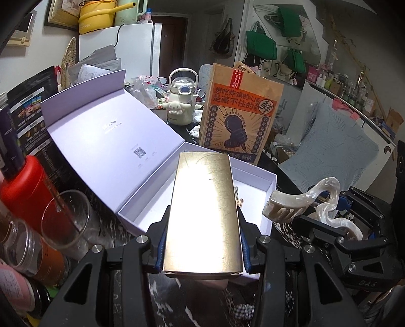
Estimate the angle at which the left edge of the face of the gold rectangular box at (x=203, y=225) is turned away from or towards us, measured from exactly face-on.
Towards by 2 degrees
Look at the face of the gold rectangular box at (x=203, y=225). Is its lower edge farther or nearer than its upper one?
Nearer
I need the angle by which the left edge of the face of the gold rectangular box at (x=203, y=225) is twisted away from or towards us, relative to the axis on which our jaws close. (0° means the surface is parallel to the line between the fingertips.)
Towards by 1 degree
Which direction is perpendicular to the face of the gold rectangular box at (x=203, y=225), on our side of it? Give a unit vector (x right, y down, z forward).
(0.03, -0.73, -0.69)
